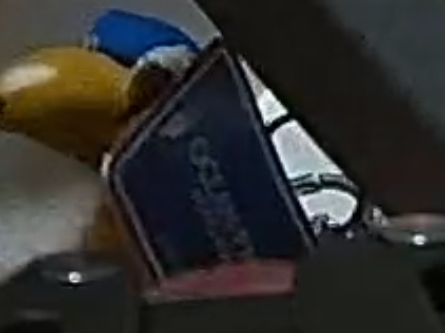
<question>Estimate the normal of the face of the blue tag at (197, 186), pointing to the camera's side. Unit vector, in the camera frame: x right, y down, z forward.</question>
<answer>[0.68, 0.15, -0.72]</answer>
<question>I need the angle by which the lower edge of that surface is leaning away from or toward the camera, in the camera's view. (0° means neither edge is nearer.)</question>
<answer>away from the camera by 13 degrees</answer>
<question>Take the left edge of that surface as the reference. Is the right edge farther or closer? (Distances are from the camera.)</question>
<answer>farther</answer>
